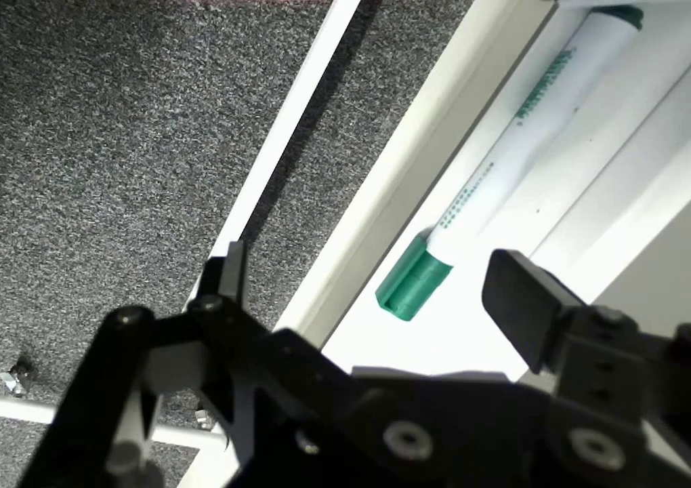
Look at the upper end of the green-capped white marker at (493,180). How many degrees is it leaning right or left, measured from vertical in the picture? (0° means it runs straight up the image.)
right by 38 degrees

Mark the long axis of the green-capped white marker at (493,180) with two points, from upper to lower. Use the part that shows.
(631,5) and (388,312)

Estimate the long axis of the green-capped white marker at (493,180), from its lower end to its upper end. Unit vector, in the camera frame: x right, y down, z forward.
x=0.52, y=-0.79, z=-0.32

